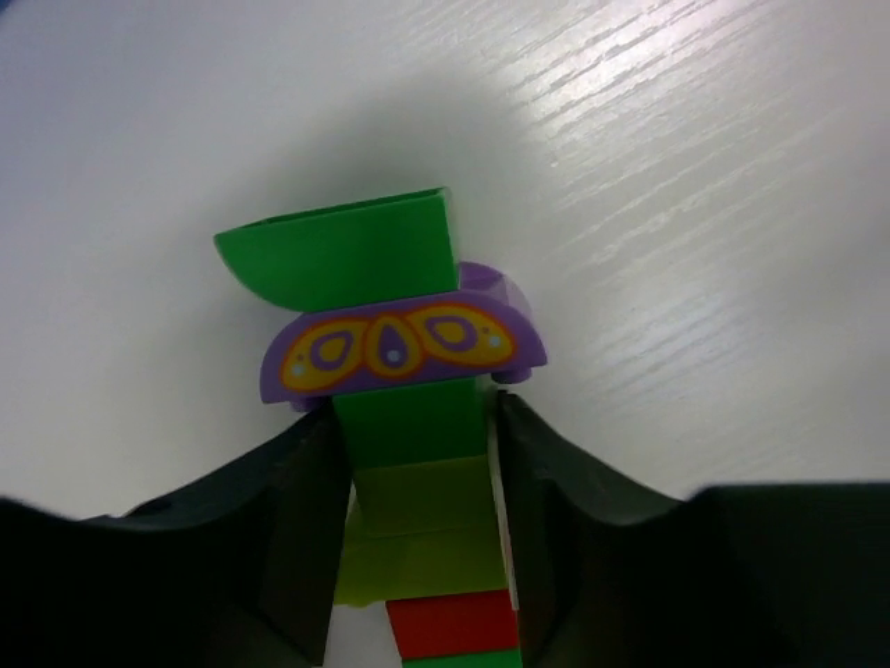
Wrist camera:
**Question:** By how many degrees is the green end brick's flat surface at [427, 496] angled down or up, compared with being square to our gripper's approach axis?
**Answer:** 33° up

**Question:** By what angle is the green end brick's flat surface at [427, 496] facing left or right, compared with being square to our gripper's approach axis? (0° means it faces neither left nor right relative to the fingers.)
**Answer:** 3° left

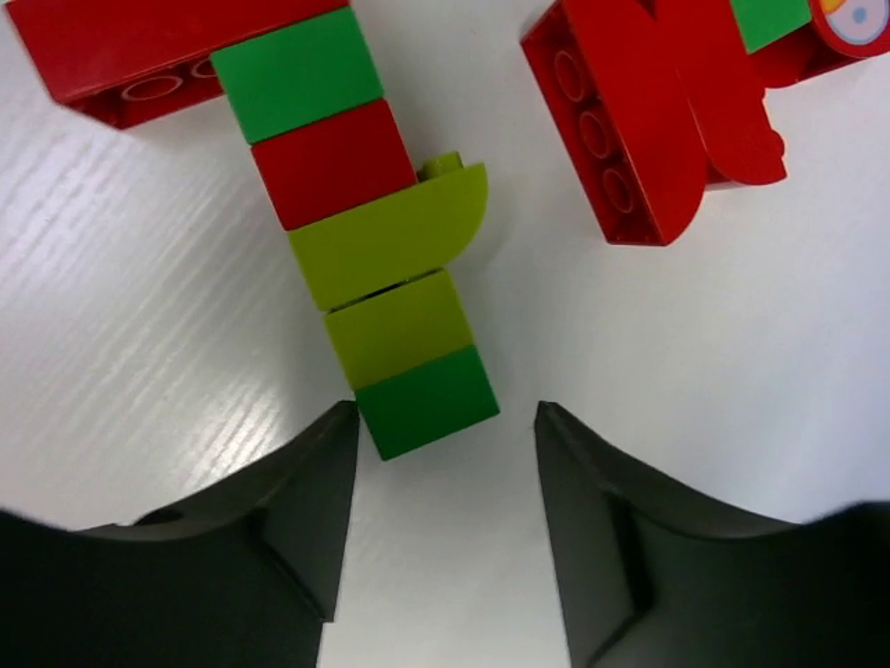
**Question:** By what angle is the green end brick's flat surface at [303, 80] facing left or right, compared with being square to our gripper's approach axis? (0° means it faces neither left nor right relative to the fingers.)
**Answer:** 13° right

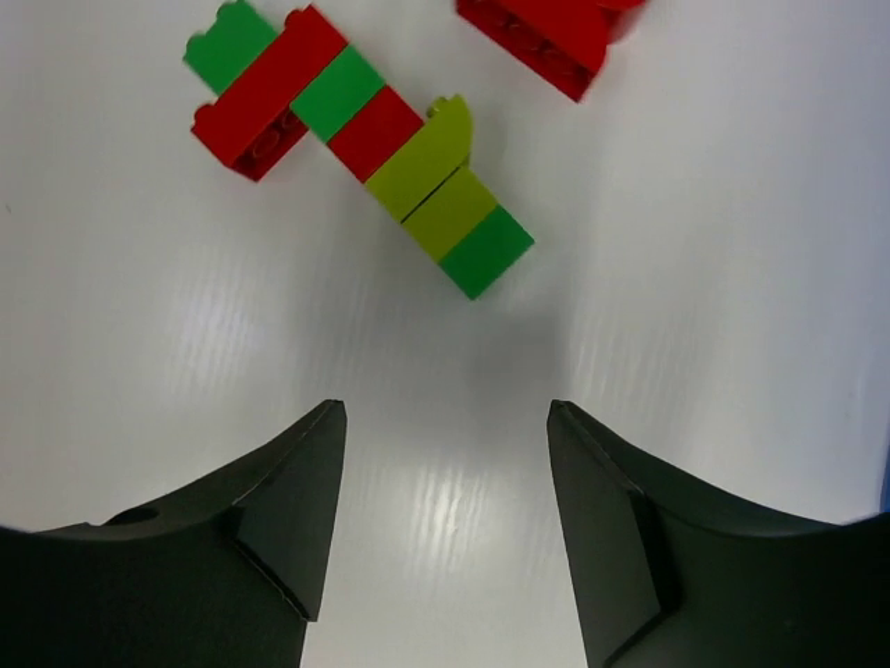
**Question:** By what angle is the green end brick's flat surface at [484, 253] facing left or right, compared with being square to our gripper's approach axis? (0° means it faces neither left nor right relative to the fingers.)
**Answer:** 0°

